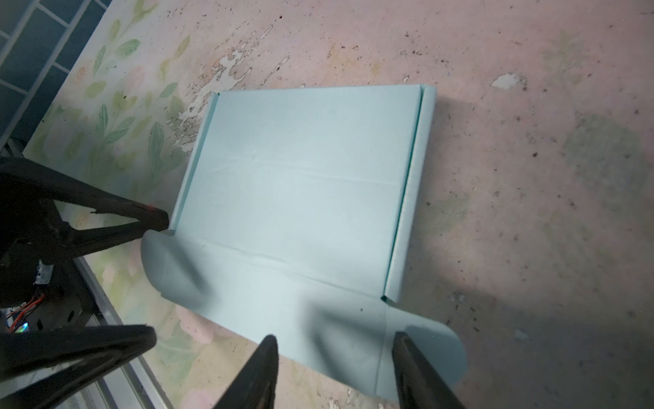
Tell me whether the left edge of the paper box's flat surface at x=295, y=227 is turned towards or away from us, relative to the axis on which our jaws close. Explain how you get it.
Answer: Normal (right, down, forward): (-0.36, -0.24, -0.90)
Line between the fingertips: (1.00, 0.00, -0.01)
Result: Away from us
